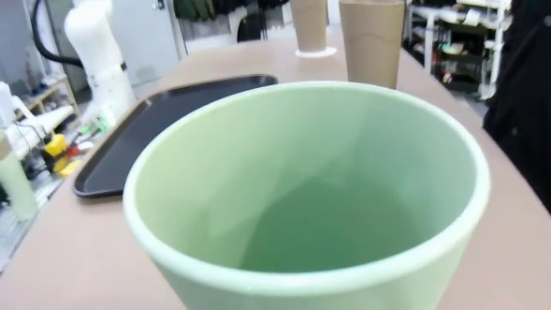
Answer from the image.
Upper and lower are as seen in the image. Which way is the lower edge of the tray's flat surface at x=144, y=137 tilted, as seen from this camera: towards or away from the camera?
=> towards the camera
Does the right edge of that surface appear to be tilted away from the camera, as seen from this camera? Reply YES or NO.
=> NO
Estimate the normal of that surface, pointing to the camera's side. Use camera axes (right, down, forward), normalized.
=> x=-0.14, y=-0.85, z=-0.50
